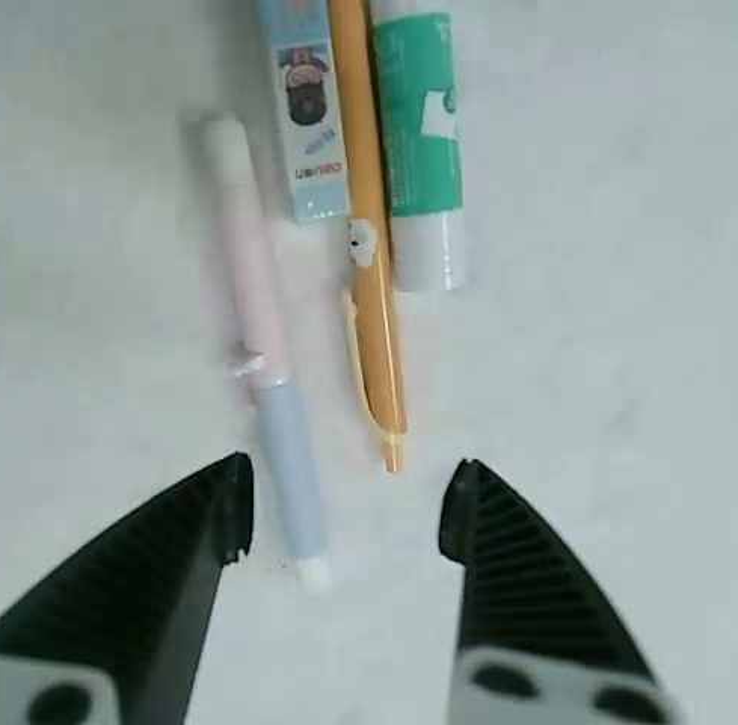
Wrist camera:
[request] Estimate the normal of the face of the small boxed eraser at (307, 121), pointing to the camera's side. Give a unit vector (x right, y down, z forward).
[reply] (0.20, 0.22, -0.95)
